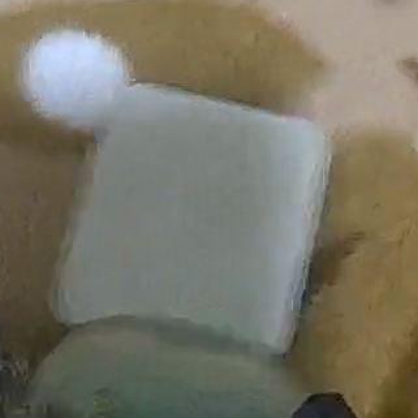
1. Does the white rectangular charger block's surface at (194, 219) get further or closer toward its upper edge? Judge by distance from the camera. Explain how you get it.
Normal (right, down, forward): x=0.02, y=-0.24, z=-0.97
Result: Further
